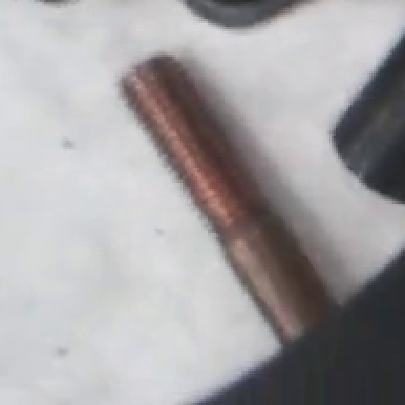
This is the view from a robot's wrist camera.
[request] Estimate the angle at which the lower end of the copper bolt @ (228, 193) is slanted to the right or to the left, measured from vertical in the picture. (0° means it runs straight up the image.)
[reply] Right by 32 degrees
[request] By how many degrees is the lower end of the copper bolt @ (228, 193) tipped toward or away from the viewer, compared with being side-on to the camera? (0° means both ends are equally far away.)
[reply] Toward by 3 degrees
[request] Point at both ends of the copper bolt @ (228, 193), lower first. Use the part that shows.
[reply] (311, 328) and (146, 61)
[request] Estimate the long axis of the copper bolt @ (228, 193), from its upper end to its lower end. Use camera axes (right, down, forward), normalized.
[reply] [0.54, 0.84, -0.05]
